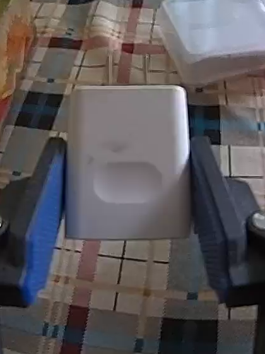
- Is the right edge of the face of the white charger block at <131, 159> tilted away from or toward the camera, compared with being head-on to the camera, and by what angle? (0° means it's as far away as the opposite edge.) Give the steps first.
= Normal (right, down, forward): [0.01, -0.19, -0.98]
Result: 0°
